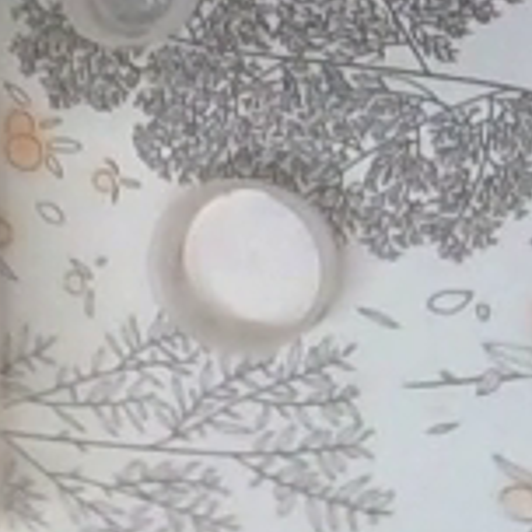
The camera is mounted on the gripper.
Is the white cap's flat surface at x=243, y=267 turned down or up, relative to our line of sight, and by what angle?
down by 8°
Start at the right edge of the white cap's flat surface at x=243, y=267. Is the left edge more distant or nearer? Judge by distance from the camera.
more distant
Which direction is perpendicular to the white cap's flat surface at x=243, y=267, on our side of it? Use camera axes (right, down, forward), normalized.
(-0.43, 0.12, -0.90)
